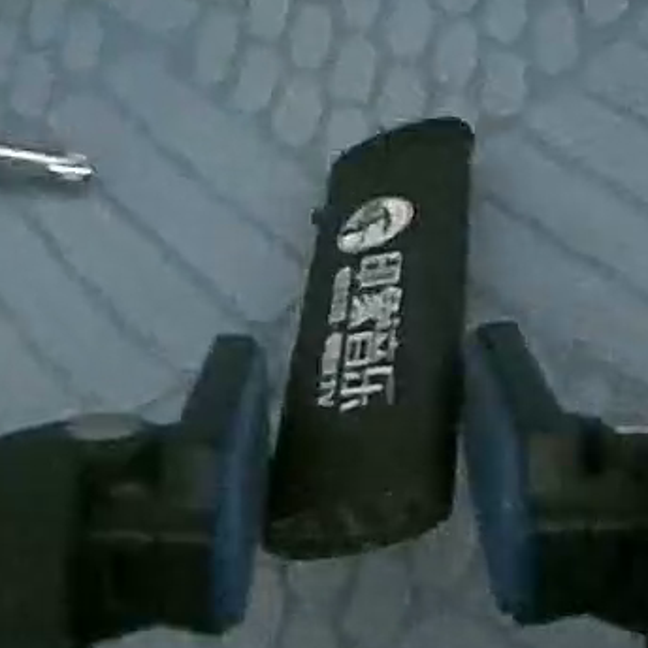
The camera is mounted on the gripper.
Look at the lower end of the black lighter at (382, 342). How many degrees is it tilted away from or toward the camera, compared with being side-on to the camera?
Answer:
45 degrees toward.
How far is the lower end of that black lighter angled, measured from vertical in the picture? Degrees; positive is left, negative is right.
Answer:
9
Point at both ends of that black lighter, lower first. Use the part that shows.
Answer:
(344, 571) and (418, 112)
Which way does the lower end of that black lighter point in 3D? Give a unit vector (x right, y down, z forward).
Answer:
(-0.14, 0.71, -0.69)
